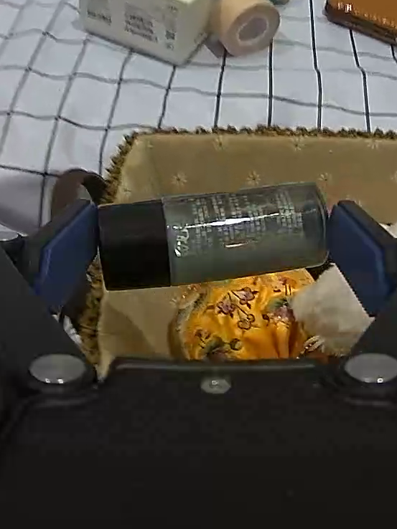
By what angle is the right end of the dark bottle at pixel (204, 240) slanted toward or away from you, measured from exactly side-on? 5° away from me
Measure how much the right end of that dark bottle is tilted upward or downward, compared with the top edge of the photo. 7° upward
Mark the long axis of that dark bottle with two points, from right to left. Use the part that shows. (329, 222) and (79, 253)
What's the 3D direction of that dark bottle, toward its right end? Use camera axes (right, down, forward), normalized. x=0.99, y=-0.13, z=0.07
